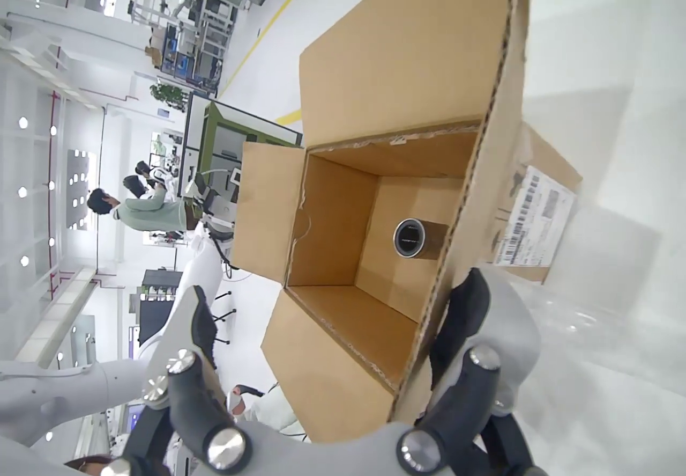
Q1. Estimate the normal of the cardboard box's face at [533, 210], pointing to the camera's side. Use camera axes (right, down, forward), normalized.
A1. x=0.54, y=0.25, z=-0.80

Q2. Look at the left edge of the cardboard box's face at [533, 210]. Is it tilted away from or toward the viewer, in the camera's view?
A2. toward

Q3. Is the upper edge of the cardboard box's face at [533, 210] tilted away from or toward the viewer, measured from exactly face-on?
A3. toward

